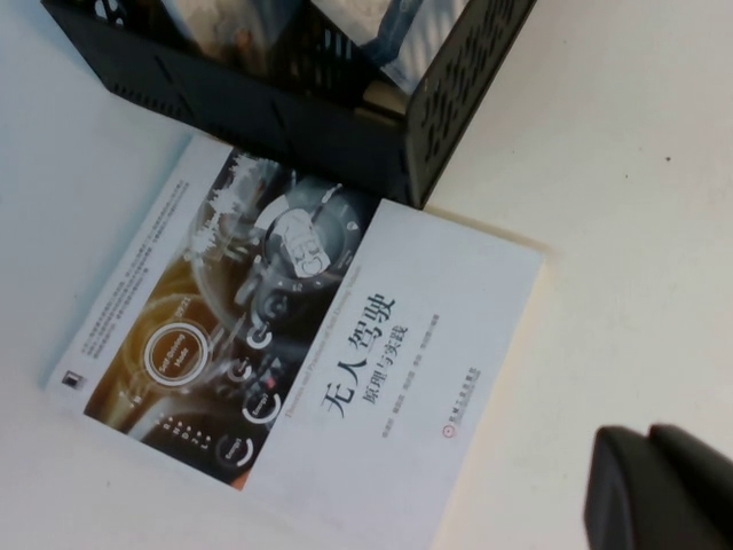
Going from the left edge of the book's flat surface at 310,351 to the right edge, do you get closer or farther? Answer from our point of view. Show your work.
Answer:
Normal (right, down, forward): [-0.15, -0.38, -0.91]
Result: closer
